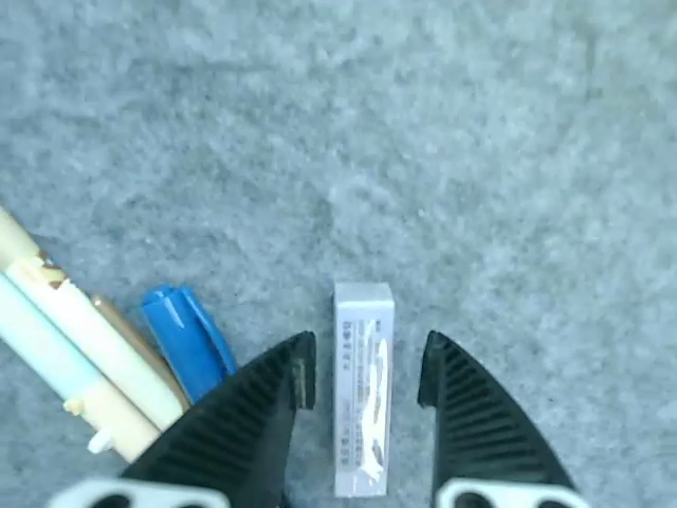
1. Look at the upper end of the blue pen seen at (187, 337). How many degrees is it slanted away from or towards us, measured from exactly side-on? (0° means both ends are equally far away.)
Towards us by 17°
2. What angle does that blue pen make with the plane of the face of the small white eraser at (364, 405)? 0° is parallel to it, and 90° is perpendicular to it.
1°
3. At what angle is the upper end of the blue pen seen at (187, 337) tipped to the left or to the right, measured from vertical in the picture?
To the left by 30°
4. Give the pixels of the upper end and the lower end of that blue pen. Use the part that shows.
(158, 286) and (216, 388)
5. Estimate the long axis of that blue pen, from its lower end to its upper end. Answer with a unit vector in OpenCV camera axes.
(-0.39, -0.88, -0.28)
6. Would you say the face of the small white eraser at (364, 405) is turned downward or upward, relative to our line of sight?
Downward
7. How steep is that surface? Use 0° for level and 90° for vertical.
5°
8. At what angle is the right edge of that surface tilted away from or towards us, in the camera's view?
Away from us by 6°
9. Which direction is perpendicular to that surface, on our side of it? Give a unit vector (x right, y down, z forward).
(0.04, 0.31, -0.95)
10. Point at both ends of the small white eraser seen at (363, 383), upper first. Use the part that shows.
(364, 282) and (361, 497)
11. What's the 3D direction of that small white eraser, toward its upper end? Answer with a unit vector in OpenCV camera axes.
(0.00, -0.95, -0.31)
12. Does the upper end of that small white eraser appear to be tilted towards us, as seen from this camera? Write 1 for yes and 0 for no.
1
